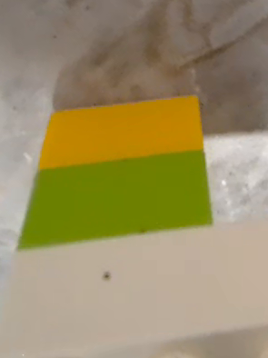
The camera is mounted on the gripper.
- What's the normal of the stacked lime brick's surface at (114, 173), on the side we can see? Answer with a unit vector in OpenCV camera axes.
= [-0.12, -0.77, -0.63]
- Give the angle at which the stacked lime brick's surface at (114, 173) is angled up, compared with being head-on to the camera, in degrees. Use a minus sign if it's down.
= 52
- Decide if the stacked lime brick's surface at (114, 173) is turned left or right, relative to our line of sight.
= left
